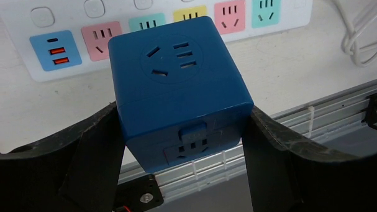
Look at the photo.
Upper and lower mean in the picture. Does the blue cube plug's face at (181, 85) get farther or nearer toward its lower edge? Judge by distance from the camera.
nearer
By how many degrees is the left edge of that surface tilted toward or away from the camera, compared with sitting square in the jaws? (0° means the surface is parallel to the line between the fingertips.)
away by 1 degree
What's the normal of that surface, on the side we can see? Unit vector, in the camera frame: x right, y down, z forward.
[-0.05, -0.42, -0.91]
